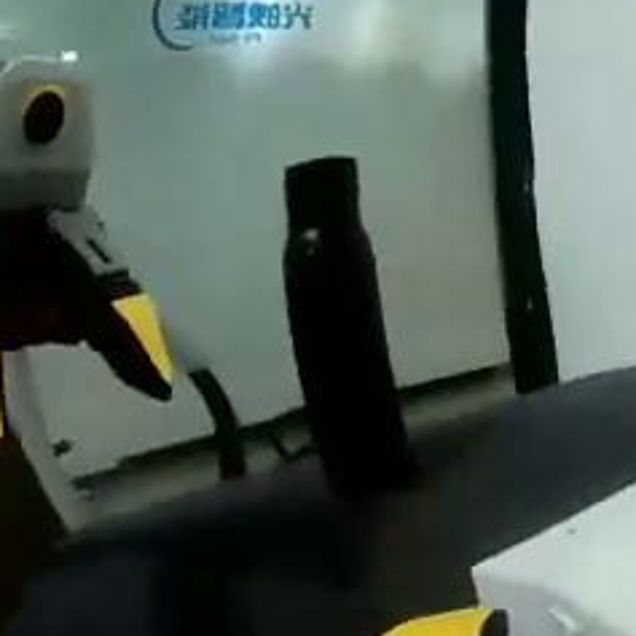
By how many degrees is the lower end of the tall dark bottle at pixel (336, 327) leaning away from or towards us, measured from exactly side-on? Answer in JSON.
{"direction": "away", "degrees": 2}
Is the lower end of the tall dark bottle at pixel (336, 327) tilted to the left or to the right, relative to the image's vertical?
Right
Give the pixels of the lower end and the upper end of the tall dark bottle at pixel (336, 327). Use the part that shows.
(373, 492) and (319, 159)
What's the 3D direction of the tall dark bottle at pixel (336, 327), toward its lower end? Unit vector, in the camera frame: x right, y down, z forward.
[0.18, 0.98, 0.00]
